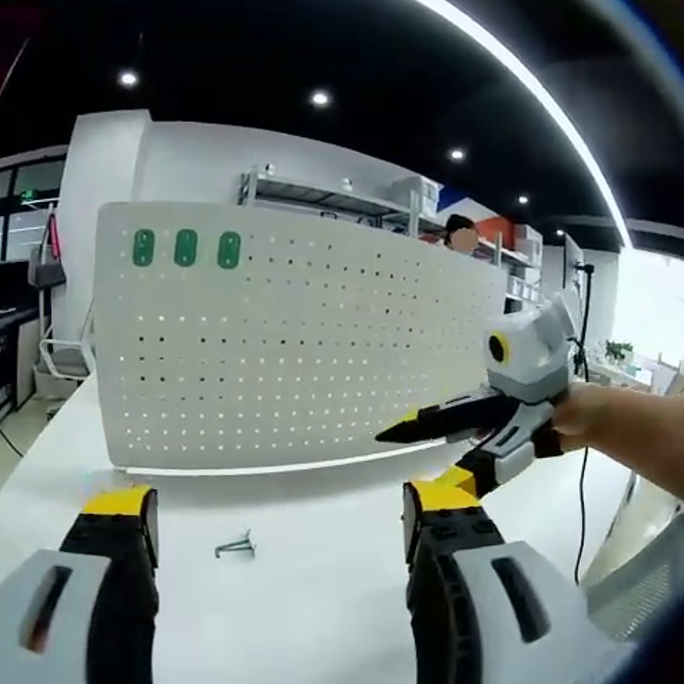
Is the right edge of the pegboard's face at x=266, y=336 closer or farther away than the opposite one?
Farther away
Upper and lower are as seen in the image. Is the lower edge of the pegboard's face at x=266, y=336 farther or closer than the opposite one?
Farther
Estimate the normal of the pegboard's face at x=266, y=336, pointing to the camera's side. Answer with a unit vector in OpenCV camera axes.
x=0.45, y=0.23, z=-0.87
